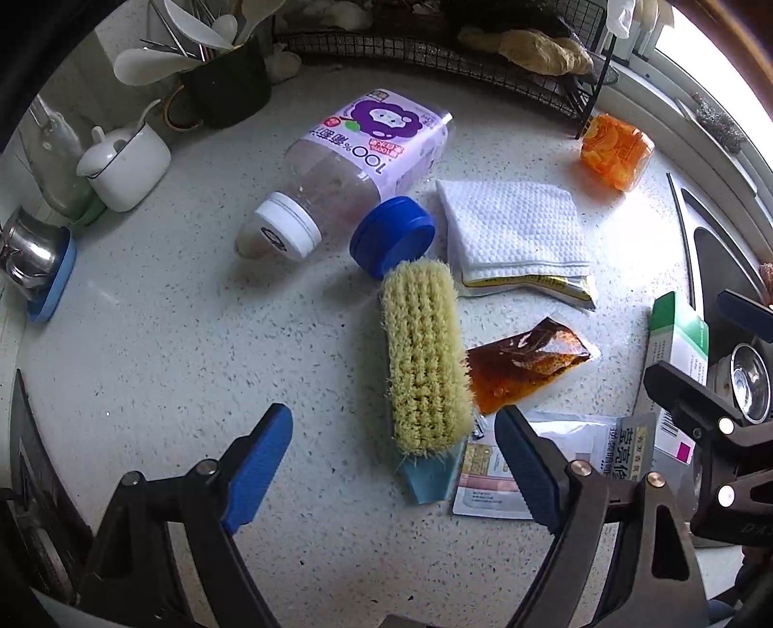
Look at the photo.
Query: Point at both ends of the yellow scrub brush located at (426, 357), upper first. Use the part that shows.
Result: (413, 258) and (437, 456)
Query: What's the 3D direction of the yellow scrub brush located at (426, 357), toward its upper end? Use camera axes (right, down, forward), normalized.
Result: (-0.09, -0.94, 0.34)
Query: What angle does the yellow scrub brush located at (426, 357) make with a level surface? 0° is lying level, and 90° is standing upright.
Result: 0 deg
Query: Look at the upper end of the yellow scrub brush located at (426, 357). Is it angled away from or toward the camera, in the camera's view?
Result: Away from the camera
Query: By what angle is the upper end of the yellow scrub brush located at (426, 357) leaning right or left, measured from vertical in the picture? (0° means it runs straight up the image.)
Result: Left by 7 deg
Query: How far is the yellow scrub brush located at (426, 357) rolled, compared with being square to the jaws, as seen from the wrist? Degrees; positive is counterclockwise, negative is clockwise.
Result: 6
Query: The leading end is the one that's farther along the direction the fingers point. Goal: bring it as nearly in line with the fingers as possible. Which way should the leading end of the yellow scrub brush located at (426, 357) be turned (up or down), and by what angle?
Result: Turn it down by 57 deg
